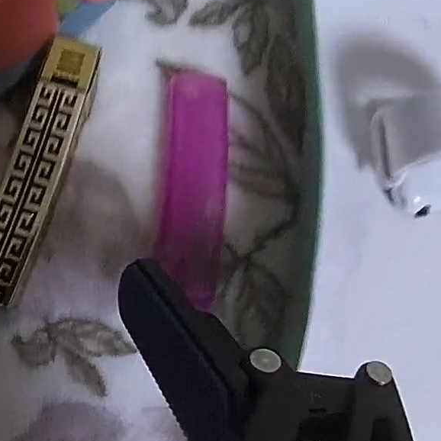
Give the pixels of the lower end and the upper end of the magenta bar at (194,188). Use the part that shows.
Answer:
(183,309) and (193,67)
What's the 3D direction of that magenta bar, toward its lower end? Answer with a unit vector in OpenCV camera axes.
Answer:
[-0.03, 0.99, -0.16]
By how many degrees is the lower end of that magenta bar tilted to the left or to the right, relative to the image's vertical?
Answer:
2° left
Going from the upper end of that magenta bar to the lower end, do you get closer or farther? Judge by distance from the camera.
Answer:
closer
